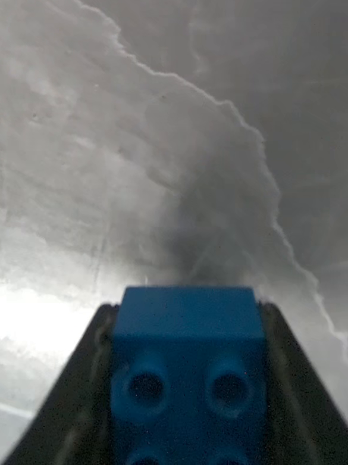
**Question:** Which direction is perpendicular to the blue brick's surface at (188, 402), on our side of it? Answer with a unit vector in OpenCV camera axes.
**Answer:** [0.04, 0.16, -0.99]

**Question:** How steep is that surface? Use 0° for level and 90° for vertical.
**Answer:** 12 degrees

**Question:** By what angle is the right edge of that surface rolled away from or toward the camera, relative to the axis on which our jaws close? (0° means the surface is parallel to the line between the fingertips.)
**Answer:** 3 degrees away from the camera

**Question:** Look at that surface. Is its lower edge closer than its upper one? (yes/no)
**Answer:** No

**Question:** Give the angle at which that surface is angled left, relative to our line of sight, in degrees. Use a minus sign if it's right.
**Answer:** -4

